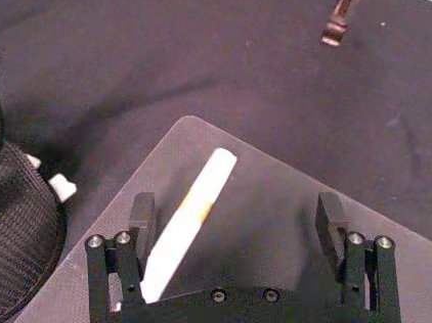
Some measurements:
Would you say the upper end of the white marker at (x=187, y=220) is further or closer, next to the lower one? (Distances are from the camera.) further
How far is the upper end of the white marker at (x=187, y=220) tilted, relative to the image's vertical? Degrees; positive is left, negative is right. -30
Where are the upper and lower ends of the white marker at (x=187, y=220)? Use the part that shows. (x=228, y=151) and (x=141, y=298)
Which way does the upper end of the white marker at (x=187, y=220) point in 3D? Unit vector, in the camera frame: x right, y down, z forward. (0.46, -0.76, 0.46)
